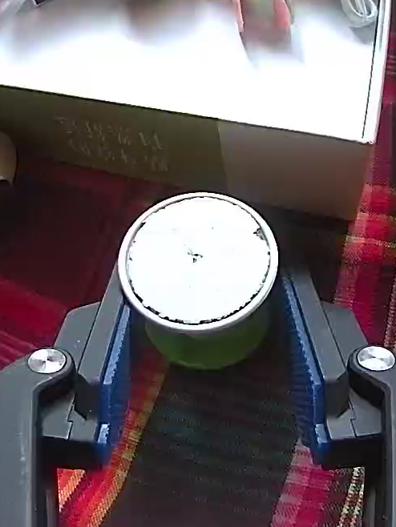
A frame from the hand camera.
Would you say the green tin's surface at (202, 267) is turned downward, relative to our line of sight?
No.

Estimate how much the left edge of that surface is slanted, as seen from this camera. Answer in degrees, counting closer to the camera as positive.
-6

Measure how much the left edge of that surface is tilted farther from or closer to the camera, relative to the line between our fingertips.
Farther from the camera by 5 degrees.

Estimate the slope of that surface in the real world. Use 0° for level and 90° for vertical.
3 degrees.

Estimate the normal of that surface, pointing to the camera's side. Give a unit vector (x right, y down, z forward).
(-0.10, -0.45, -0.89)

